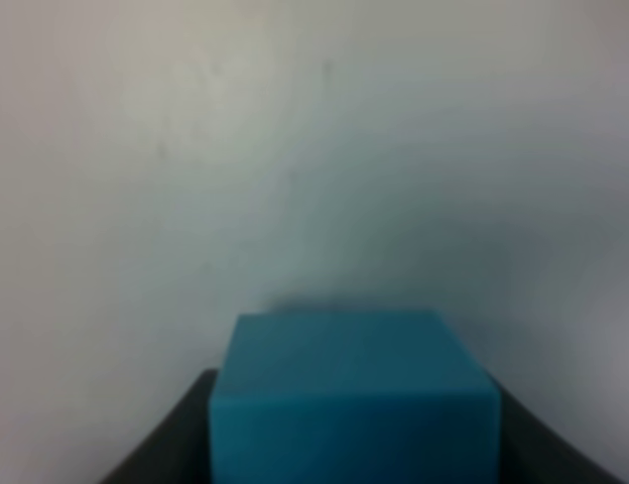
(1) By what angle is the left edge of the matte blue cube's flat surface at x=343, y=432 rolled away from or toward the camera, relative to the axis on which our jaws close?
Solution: 2° toward
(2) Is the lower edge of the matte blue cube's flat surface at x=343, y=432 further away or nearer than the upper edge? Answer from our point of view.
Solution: Further away
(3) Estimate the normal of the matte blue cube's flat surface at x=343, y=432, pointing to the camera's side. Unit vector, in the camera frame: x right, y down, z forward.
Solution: x=0.06, y=0.14, z=-0.99
